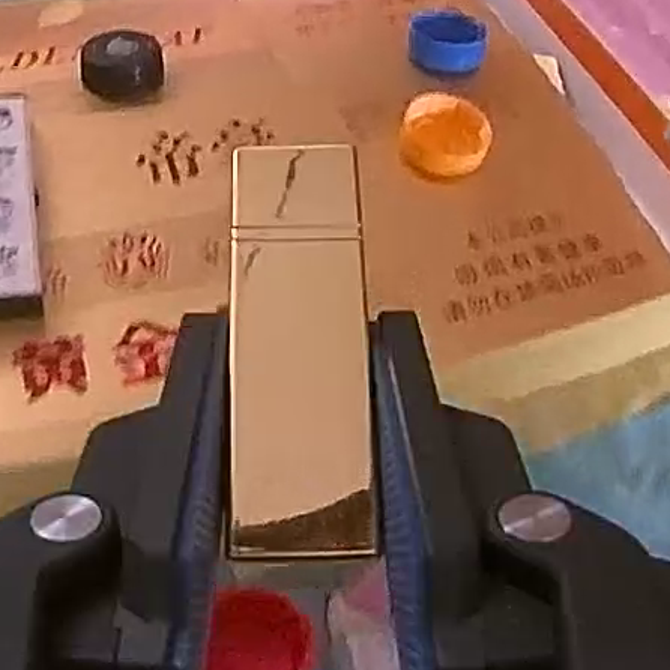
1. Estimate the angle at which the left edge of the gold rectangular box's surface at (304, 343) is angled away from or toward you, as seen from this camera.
0°
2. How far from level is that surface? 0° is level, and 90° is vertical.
11°
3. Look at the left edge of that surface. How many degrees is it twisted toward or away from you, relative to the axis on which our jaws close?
1° away
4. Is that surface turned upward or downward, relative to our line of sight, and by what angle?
26° up
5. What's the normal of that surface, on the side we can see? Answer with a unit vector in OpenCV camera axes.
(0.03, -0.45, -0.89)
